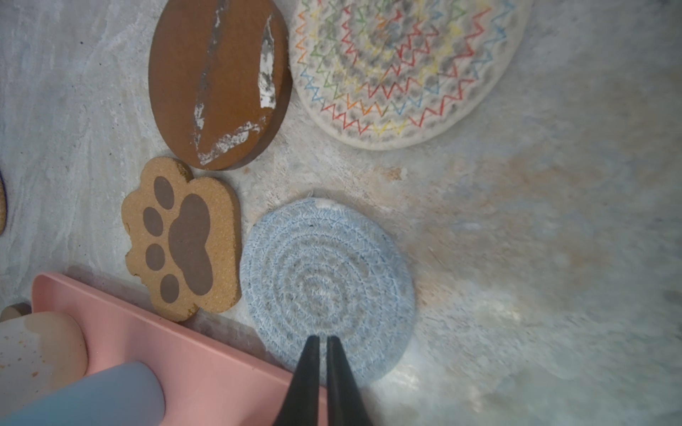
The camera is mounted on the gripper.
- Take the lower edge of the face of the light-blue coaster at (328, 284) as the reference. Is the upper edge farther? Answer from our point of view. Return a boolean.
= false
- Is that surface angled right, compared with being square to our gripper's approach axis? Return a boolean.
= false
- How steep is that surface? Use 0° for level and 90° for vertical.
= 4 deg
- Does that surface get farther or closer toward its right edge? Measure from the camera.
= closer
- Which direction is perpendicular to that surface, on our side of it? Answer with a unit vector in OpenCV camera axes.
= (-0.38, 0.09, -0.92)
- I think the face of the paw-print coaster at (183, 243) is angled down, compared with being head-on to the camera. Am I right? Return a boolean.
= true
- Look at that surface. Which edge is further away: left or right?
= left
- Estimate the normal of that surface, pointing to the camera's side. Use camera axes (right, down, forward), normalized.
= (-0.31, 0.09, -0.95)
